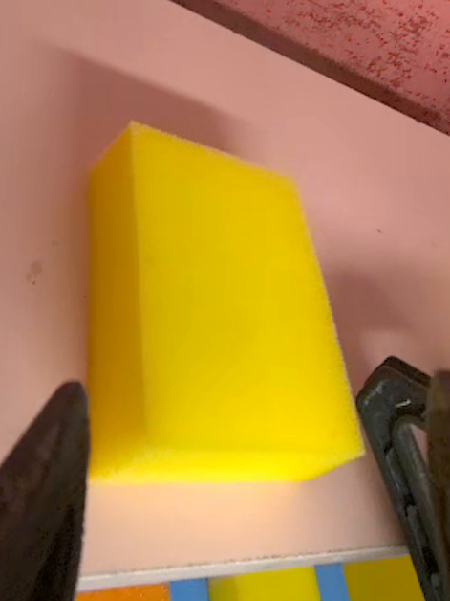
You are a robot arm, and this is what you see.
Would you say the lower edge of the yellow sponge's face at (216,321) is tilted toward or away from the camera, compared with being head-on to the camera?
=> Toward the camera.
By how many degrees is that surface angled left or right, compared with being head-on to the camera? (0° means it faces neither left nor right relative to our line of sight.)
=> Right by 39°.
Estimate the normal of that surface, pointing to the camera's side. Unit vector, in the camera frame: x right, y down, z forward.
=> [0.59, -0.40, -0.71]
